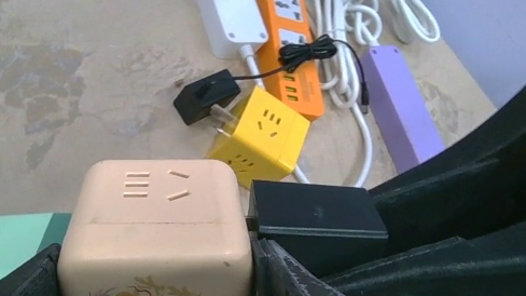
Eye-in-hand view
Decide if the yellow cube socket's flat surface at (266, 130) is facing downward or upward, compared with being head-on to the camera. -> Up
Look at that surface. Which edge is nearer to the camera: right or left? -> Left
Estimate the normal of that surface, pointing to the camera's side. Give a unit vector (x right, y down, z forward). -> [0.51, -0.36, -0.78]
